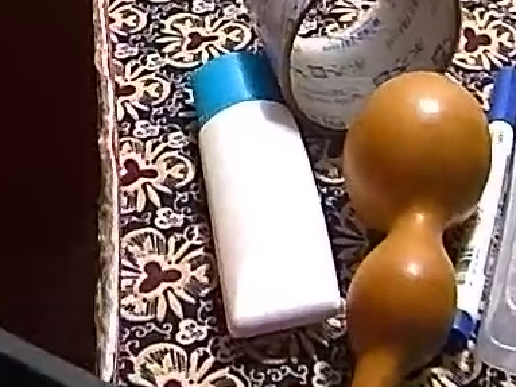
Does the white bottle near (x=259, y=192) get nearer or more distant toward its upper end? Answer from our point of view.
more distant
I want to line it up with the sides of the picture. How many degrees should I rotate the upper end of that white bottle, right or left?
turn it 11° right
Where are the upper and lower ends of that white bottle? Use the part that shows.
(x=227, y=53) and (x=282, y=334)
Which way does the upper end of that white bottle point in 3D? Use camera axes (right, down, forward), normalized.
[-0.19, -0.75, 0.63]
